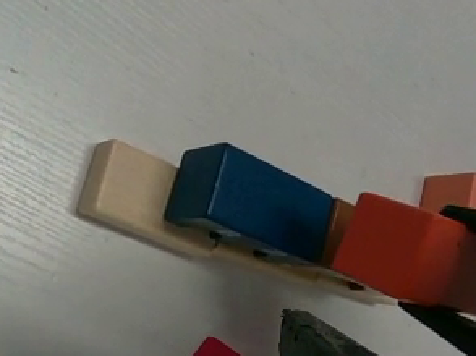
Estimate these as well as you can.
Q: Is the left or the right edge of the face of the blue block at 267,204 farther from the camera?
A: the right edge
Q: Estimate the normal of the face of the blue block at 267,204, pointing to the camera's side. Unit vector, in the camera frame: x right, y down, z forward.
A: (0.62, -0.07, -0.78)
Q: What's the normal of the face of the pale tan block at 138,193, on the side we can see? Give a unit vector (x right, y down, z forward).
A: (0.62, -0.05, -0.78)
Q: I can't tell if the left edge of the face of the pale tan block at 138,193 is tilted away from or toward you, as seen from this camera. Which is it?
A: toward me
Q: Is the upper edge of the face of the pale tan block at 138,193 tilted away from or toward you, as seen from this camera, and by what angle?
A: 2 degrees away from me
